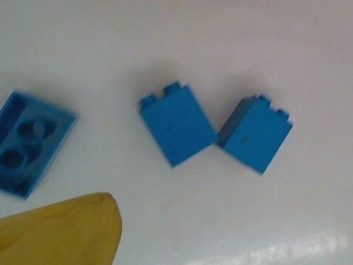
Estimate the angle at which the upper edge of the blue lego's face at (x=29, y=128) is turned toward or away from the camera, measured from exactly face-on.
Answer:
toward by 6°
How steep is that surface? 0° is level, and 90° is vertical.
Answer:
6°
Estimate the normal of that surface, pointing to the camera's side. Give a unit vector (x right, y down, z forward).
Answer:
[0.20, 0.12, -0.97]
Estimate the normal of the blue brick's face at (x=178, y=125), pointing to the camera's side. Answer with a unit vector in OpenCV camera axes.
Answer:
[0.12, 0.08, -0.99]
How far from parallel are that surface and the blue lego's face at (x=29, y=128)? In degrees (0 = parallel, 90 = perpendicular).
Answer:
5°
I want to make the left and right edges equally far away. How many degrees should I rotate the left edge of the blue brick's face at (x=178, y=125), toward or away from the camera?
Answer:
turn it away from the camera by 7°
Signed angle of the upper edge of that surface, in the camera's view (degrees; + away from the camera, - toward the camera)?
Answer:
-3
